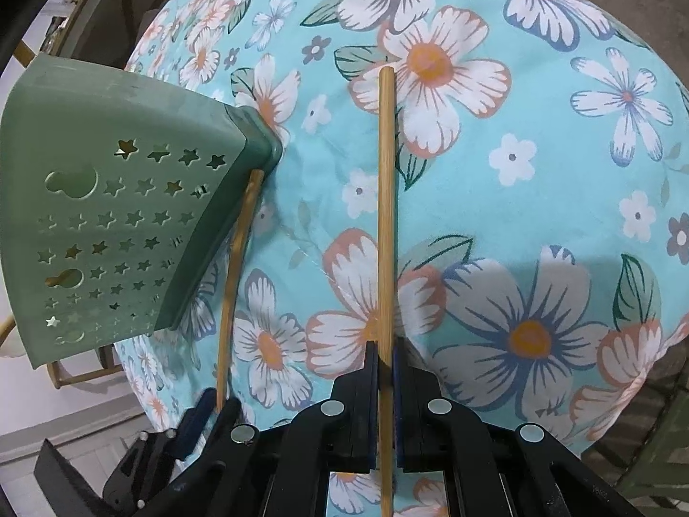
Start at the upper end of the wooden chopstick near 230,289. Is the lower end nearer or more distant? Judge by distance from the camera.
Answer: more distant
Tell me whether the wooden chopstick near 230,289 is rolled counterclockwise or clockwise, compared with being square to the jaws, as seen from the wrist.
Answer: clockwise
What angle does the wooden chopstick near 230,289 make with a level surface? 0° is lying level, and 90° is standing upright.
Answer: 0°
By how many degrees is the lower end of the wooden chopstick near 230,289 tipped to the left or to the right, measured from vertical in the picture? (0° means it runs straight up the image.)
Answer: 9° to the left
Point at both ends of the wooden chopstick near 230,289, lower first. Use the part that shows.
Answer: 221,412 and 258,169
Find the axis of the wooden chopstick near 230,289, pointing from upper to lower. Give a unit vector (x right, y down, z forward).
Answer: (-0.28, 0.94, 0.20)
